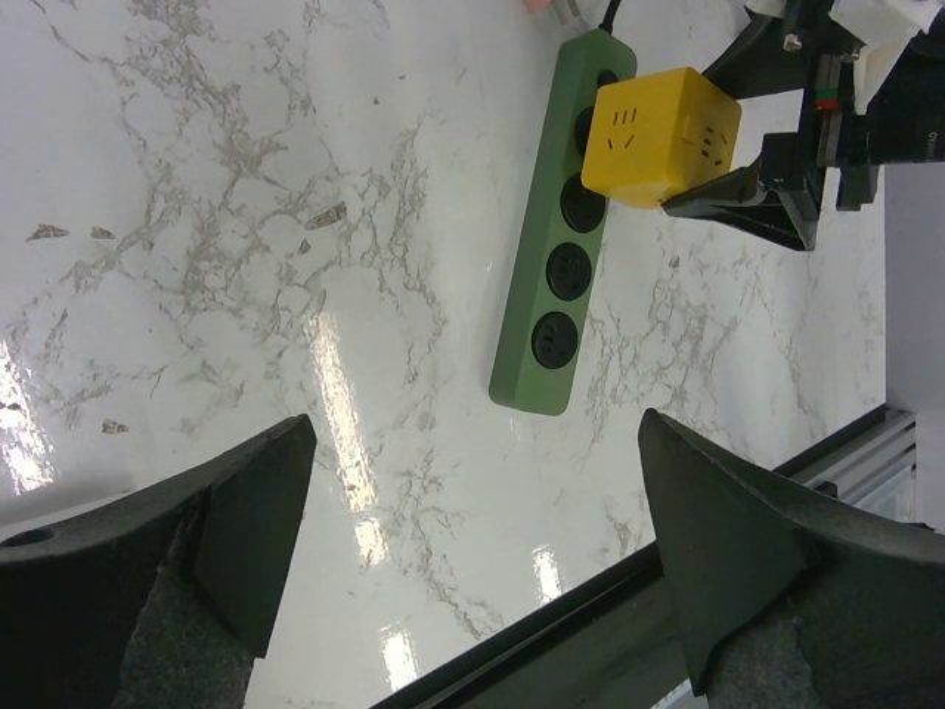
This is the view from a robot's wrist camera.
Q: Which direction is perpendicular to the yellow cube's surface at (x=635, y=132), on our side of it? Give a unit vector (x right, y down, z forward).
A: (-0.78, -0.08, -0.62)
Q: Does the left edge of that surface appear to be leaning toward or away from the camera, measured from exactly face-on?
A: away
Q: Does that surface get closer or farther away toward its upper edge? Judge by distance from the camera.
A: farther away
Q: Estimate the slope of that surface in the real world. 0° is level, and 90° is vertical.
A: 84°
